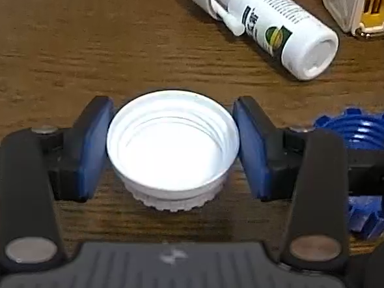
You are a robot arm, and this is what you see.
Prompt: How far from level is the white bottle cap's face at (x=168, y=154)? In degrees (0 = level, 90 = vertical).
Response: 5 degrees

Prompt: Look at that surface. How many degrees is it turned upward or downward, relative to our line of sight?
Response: 35 degrees upward

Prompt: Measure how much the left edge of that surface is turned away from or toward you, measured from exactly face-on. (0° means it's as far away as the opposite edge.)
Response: 0 degrees

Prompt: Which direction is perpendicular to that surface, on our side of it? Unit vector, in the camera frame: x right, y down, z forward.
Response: (0.04, -0.59, -0.81)

